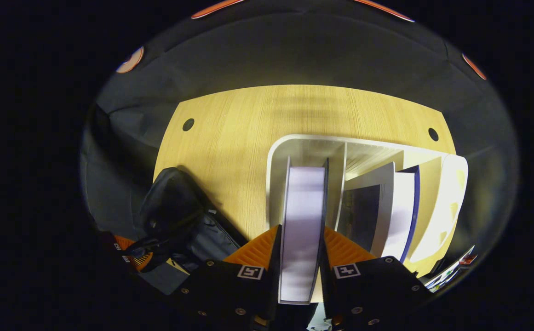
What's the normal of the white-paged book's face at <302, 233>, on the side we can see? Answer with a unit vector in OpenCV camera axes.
x=-0.19, y=-0.33, z=-0.92
